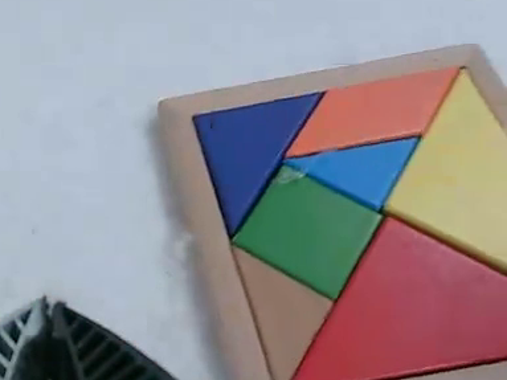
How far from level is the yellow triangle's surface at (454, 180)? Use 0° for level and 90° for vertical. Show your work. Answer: Normal (right, down, forward): (0.15, -0.49, -0.86)
Up: (0.10, -0.49, -0.86)
Result: 3 deg
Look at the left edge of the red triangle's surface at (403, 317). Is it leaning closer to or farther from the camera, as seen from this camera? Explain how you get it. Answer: Normal (right, down, forward): (0.11, -0.47, -0.88)
Result: Closer
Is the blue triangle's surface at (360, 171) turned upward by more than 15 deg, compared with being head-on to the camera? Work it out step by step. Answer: Normal (right, down, forward): (0.12, -0.52, -0.84)
Result: Yep
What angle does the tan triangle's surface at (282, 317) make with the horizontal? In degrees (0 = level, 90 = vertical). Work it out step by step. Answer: Normal (right, down, forward): (0.10, -0.47, -0.88)
Up: (0.10, -0.49, -0.86)
Result: 2 deg
